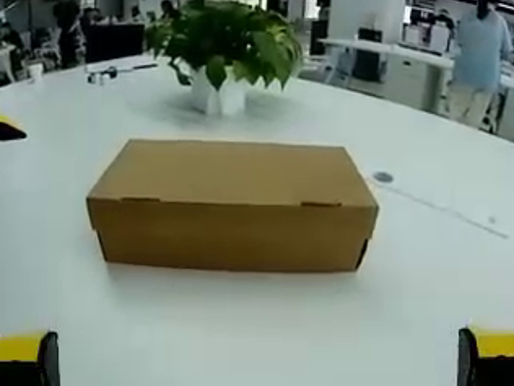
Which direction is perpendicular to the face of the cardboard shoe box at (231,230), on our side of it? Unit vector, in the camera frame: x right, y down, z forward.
(0.01, 0.54, -0.84)
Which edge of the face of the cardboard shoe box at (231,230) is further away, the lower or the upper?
Lower
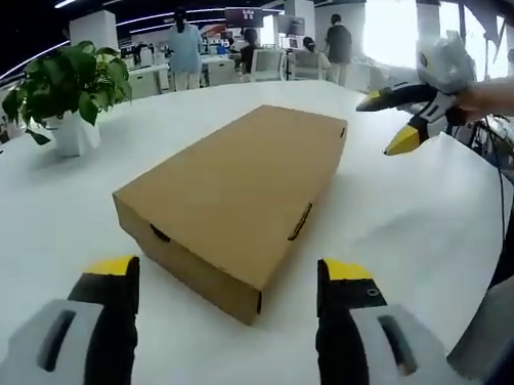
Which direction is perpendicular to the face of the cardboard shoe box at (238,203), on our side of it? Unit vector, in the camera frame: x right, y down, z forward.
(0.01, -0.78, -0.63)
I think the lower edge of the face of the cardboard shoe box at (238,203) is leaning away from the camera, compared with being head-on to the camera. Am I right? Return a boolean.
False
